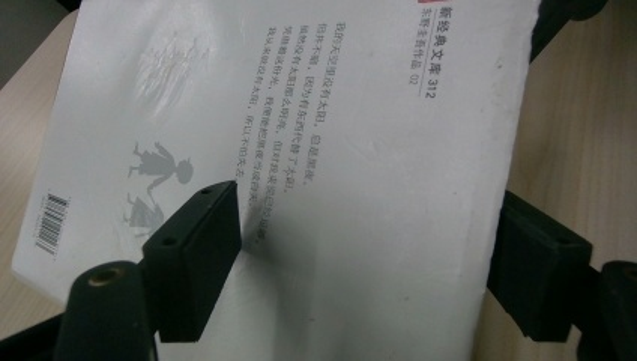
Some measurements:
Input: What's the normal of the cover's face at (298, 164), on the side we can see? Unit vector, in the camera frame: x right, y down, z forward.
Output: x=-0.45, y=-0.14, z=-0.88
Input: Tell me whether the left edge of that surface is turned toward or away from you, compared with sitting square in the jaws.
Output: away
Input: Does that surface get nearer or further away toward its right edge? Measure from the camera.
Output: nearer
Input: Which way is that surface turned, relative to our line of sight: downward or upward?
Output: up
